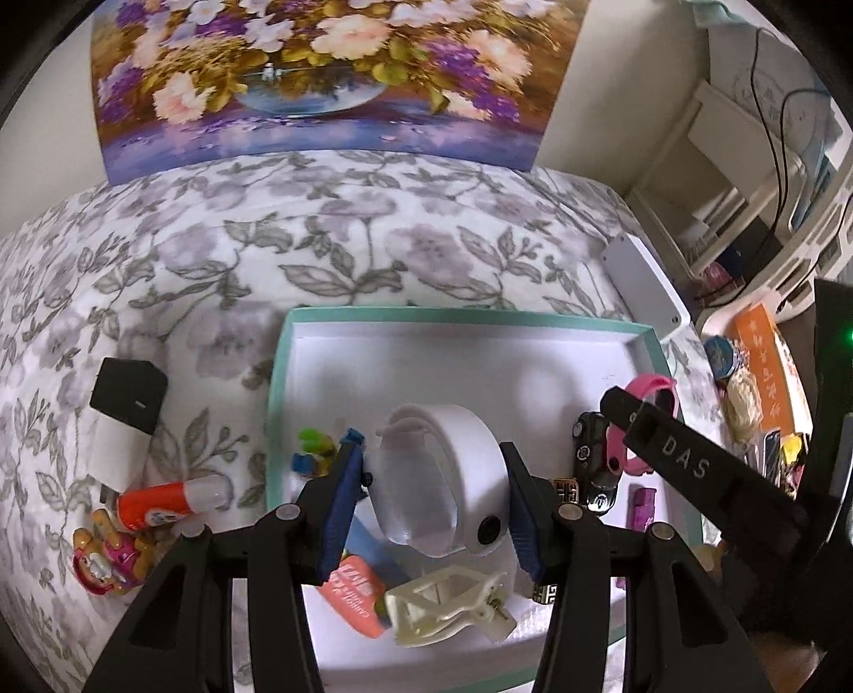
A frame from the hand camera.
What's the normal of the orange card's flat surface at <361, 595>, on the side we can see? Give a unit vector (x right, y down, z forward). (0.23, -0.47, -0.85)
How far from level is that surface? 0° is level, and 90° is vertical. 2 degrees.
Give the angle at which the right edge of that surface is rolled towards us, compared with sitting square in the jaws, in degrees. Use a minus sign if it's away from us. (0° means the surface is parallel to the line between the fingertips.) -12
